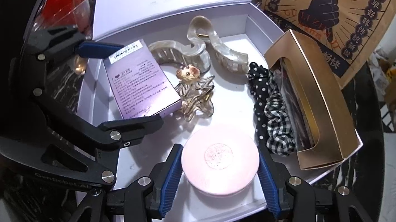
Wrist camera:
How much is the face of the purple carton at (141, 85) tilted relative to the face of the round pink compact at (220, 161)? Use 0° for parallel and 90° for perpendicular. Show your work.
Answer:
Normal (right, down, forward): (0.02, -0.42, -0.91)
Other normal: (-0.13, -0.59, -0.80)
Result: 14°
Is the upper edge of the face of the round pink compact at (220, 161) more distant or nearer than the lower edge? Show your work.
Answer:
Normal (right, down, forward): (-0.13, -0.59, -0.80)
Result: More distant
